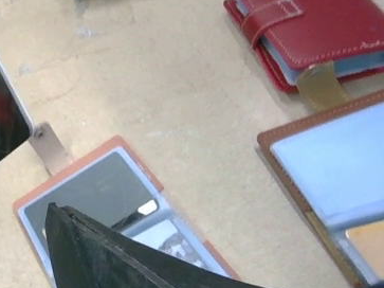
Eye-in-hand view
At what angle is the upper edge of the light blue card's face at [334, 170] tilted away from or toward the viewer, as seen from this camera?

Away from the viewer by 24 degrees

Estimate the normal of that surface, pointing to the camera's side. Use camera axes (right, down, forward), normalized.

[-0.14, -0.45, -0.88]

